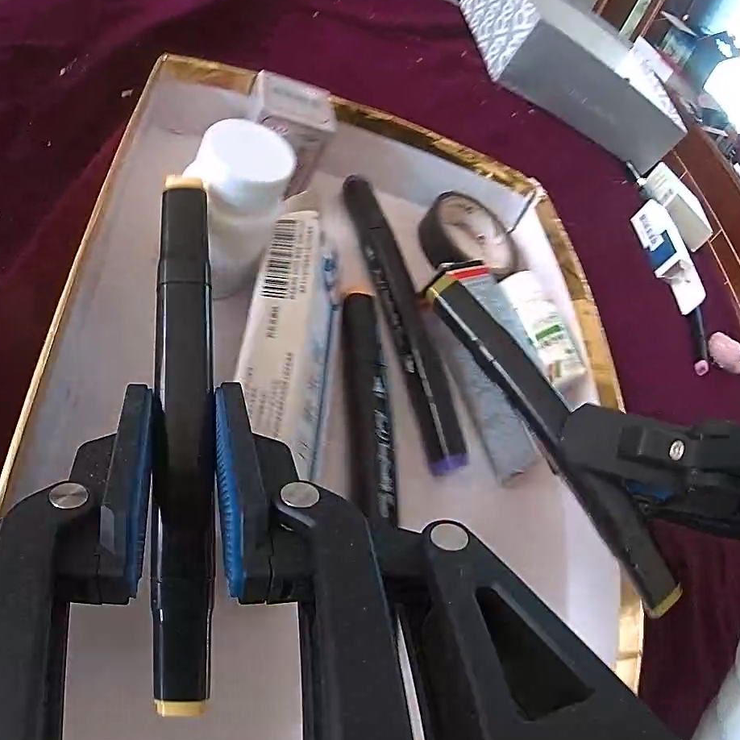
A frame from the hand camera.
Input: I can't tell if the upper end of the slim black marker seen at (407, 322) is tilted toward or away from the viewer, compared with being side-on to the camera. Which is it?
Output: away from the viewer
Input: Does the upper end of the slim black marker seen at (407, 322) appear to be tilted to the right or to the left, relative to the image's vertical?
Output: to the left
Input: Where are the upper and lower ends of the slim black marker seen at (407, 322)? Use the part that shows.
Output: (349, 176) and (450, 471)
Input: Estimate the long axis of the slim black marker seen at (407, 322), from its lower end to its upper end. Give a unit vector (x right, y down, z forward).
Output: x=-0.26, y=-0.89, z=0.37
